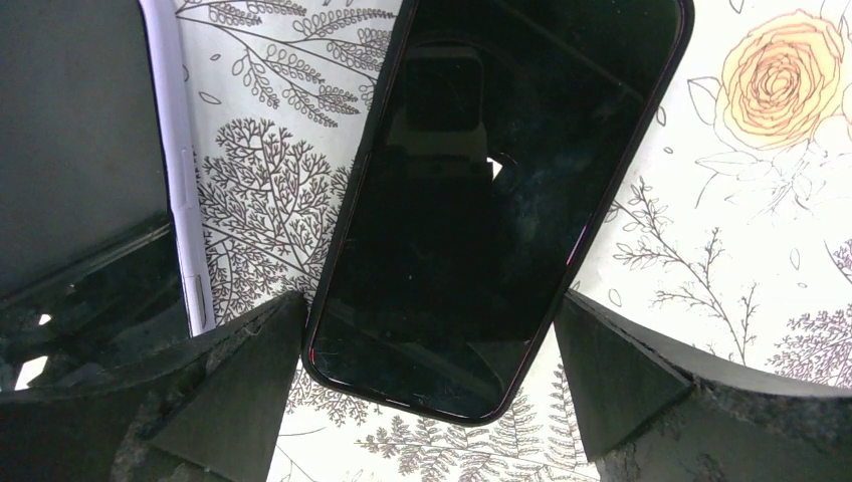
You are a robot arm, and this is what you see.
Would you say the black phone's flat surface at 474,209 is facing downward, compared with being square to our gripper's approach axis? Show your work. Normal (right, down, forward): [0.01, 0.29, -0.96]
Fingers: [0.01, -0.76, 0.65]
Result: no
